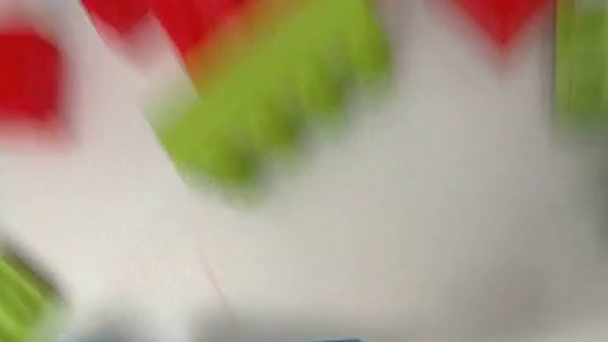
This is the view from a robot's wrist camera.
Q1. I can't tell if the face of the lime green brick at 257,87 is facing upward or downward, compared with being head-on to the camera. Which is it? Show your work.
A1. Normal (right, down, forward): x=-0.27, y=-0.18, z=-0.95
Result: upward

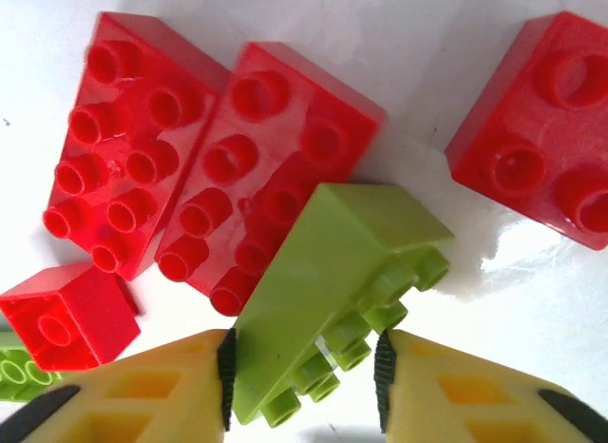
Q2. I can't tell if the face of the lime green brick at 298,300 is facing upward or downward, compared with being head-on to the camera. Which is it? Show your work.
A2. Normal (right, down, forward): x=-0.57, y=0.16, z=-0.80
Result: downward

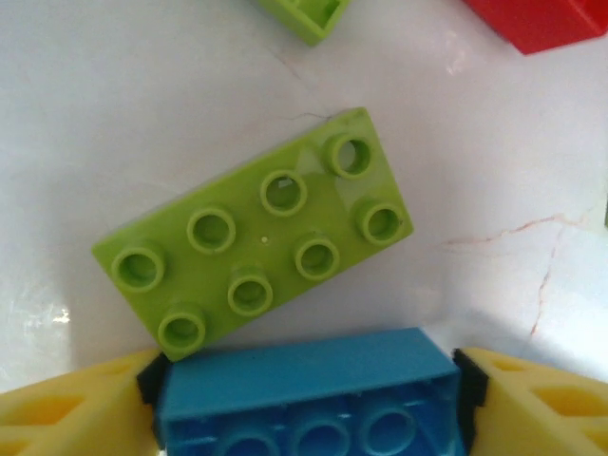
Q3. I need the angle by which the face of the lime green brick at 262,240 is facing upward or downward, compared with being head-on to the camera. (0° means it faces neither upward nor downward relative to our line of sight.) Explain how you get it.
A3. Normal (right, down, forward): x=0.18, y=0.26, z=-0.95
Result: 17° downward

